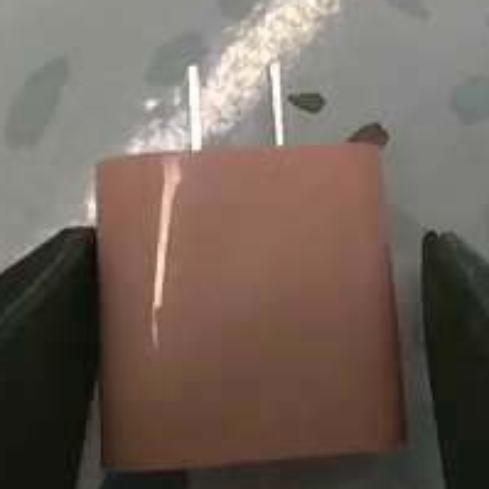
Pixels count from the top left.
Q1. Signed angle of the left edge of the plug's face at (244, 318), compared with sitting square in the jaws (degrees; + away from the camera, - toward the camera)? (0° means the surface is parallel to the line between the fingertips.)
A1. -4

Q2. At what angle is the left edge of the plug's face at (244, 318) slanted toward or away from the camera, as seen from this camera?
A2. 1° toward the camera.

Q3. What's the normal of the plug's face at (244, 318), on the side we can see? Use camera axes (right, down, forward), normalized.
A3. [0.02, -0.09, -1.00]

